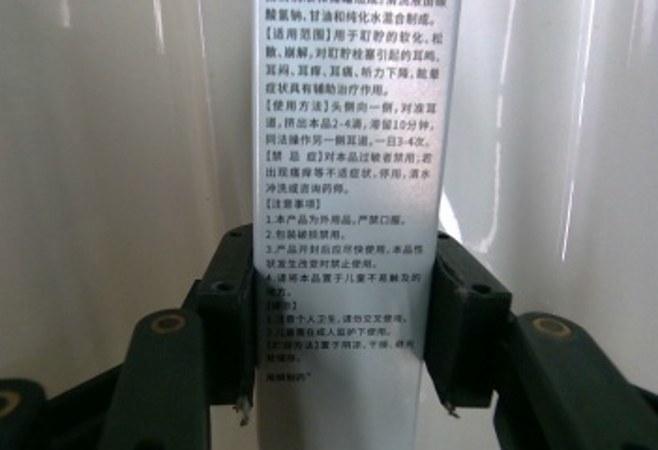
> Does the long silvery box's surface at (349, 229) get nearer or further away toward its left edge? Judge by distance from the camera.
nearer
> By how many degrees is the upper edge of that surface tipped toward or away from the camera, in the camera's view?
12 deg toward
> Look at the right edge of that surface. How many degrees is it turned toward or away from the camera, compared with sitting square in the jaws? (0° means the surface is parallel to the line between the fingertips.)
2 deg away
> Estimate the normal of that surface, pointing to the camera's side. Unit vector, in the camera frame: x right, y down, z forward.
(0.13, 0.20, -0.97)
